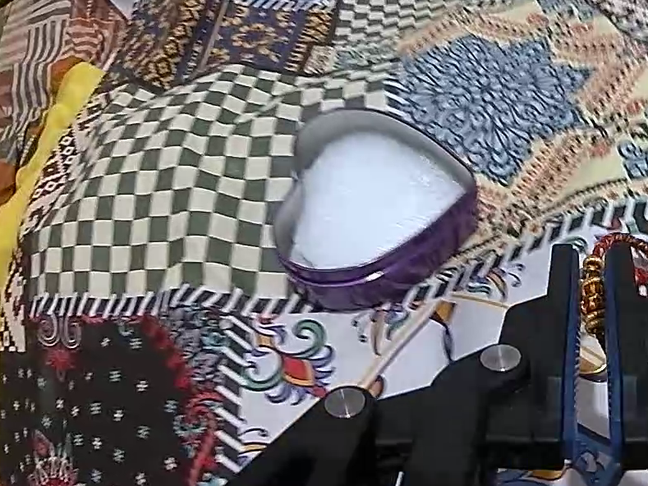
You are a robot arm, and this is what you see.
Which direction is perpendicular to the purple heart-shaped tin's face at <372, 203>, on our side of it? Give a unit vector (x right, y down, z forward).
(-0.27, -0.52, -0.81)
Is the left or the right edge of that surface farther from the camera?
The left edge
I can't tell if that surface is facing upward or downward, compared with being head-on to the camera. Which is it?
Upward
